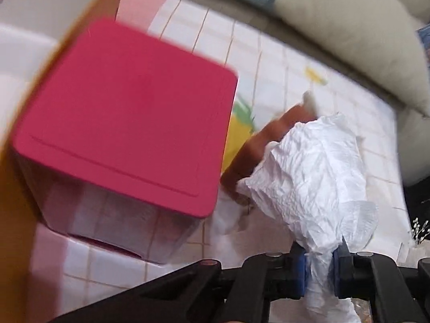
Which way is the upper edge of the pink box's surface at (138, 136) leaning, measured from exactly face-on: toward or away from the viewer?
Away.
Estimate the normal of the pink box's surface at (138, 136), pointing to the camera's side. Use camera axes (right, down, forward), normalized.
x=0.36, y=-0.46, z=-0.82
